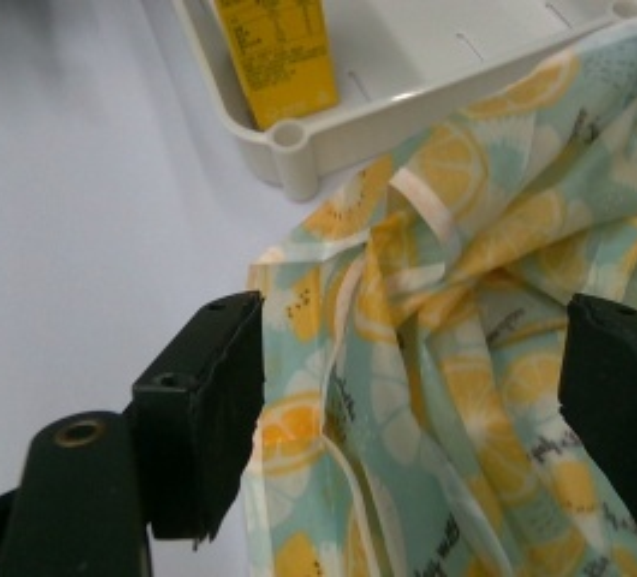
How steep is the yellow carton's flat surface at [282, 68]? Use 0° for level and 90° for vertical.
88 degrees
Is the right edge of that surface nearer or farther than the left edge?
Farther
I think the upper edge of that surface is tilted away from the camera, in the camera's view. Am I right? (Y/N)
N
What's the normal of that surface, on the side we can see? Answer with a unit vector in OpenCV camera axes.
x=0.32, y=0.81, z=-0.49
